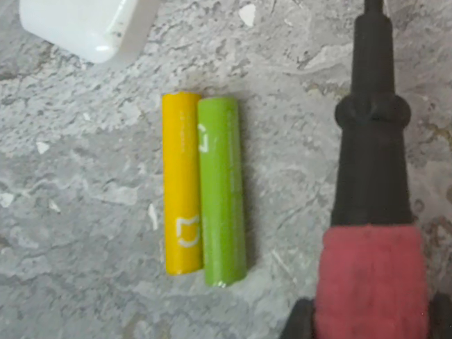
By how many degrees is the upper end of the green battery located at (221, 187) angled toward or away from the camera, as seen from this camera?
3 degrees toward.
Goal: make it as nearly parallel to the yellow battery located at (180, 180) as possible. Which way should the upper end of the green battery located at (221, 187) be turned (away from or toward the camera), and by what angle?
Turn it 1 degree away from the camera.
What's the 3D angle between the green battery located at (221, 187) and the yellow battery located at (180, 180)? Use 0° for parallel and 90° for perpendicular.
1 degree.
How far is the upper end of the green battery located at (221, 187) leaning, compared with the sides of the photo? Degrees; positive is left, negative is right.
3
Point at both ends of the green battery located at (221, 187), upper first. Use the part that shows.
(217, 97) and (226, 285)
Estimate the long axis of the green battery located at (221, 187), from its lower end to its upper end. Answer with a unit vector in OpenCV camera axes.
x=-0.09, y=-1.00, z=-0.03
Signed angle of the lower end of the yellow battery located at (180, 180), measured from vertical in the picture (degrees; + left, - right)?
-2
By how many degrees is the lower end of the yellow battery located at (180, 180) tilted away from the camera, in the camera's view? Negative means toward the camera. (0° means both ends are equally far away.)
1
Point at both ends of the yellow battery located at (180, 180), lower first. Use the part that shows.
(184, 273) and (177, 92)
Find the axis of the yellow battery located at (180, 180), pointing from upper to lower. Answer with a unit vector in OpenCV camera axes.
x=0.09, y=1.00, z=0.01
